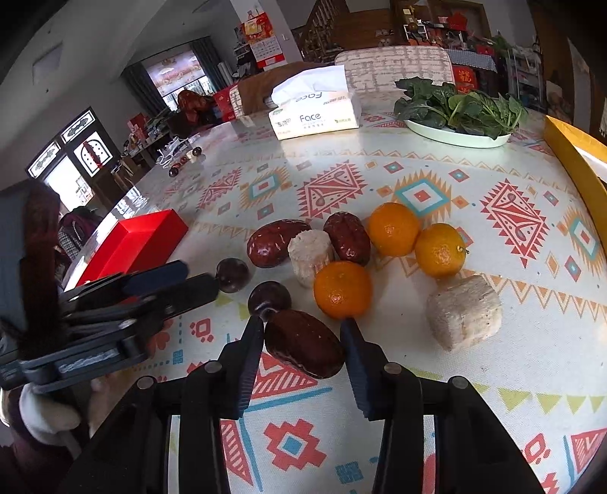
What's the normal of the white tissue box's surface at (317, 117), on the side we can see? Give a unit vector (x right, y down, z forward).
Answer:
[-0.30, 0.74, -0.60]
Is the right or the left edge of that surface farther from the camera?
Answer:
The left edge.
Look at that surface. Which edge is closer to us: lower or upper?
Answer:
The upper edge.
